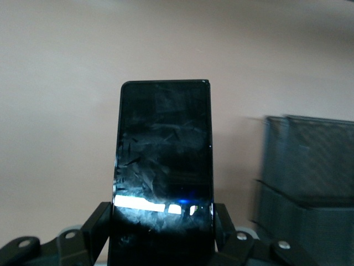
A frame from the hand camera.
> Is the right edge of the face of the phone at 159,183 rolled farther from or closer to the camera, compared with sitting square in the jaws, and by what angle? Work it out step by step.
Normal (right, down, forward): [-0.10, -0.22, -0.97]
Line between the fingertips: [1.00, -0.01, 0.00]
Result: 5° closer to the camera
